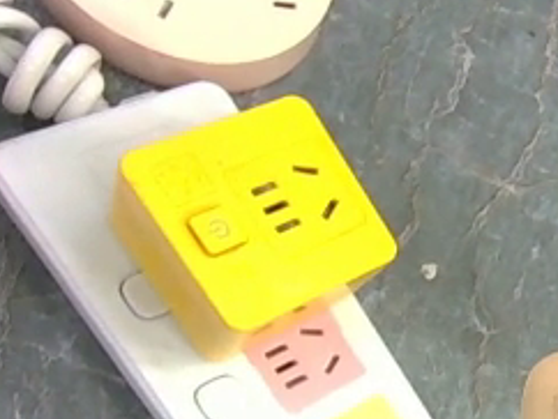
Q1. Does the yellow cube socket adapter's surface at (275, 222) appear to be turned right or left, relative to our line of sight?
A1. right

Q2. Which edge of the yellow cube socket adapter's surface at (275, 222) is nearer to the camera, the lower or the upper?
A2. the lower edge

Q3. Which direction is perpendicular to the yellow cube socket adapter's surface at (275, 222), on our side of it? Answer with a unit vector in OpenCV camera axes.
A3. (0.20, -0.28, -0.94)

